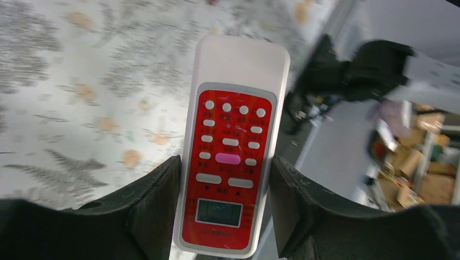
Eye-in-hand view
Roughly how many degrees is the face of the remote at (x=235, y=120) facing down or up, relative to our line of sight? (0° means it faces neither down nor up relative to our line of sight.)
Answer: Down by 3°
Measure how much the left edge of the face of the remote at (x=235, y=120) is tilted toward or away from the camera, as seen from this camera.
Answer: Toward by 3°
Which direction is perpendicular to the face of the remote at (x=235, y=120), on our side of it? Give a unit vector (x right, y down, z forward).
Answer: (0.02, 0.10, -0.99)
